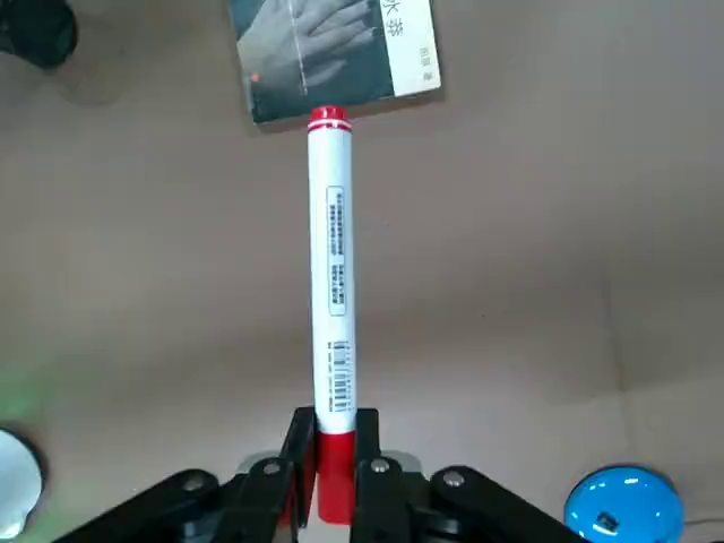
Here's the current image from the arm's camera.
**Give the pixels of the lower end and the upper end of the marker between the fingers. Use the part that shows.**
[337, 523] and [327, 105]

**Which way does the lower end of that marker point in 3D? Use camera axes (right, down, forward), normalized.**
x=0.03, y=1.00, z=-0.07

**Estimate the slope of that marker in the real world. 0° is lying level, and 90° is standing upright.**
14 deg

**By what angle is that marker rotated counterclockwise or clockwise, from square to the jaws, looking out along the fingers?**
1 deg counterclockwise

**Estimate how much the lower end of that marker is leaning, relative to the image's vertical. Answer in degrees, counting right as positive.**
1

